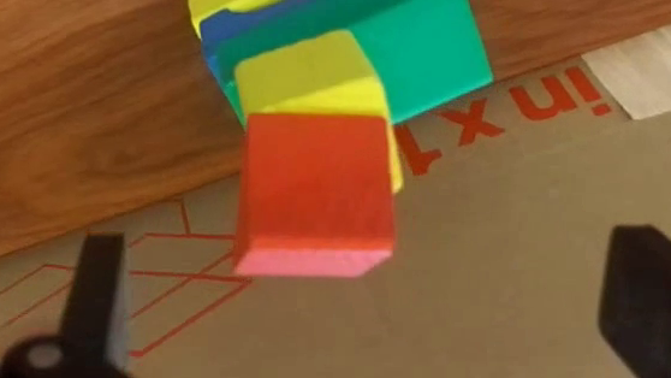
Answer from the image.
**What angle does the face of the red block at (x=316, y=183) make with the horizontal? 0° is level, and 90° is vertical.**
68 deg.

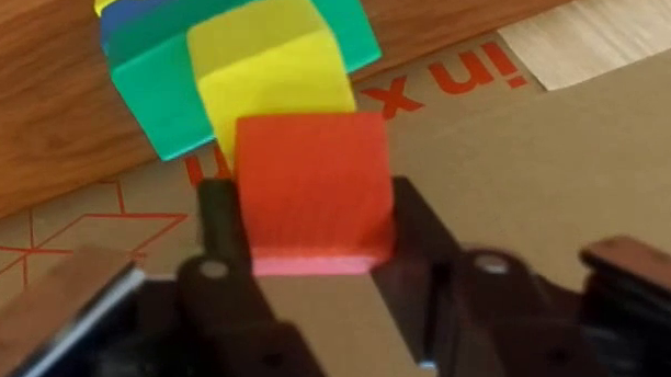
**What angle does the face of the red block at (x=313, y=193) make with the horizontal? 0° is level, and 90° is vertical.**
55 deg.

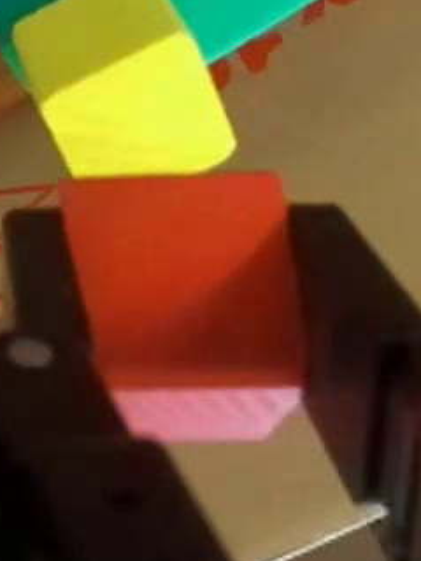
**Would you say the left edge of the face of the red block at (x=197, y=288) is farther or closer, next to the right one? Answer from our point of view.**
Closer.

